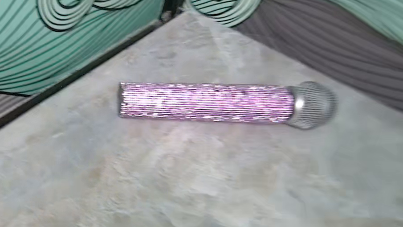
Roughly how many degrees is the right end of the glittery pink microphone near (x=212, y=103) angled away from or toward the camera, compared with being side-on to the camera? away from the camera by 27°
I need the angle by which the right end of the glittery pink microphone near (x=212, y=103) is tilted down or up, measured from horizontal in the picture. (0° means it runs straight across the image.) down by 3°
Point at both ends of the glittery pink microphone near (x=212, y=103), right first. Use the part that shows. (x=335, y=110) and (x=118, y=98)
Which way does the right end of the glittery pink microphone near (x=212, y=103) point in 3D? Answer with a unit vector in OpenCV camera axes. x=0.92, y=0.05, z=0.39
